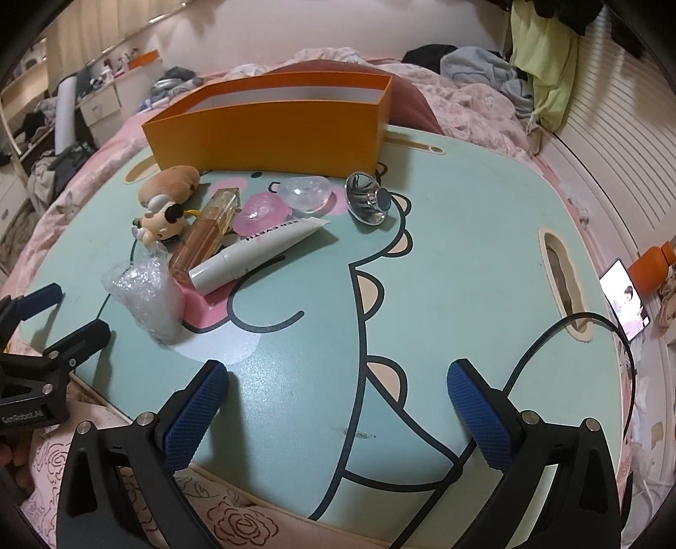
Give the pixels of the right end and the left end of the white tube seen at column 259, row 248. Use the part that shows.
column 326, row 215 and column 193, row 285
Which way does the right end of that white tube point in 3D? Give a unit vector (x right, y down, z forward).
[0.80, -0.47, 0.36]
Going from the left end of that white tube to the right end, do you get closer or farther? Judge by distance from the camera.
farther
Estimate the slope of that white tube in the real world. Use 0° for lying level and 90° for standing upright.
0 degrees
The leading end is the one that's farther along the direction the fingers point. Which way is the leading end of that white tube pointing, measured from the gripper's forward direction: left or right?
right
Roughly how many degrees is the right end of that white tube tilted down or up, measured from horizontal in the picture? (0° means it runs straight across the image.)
up by 28 degrees
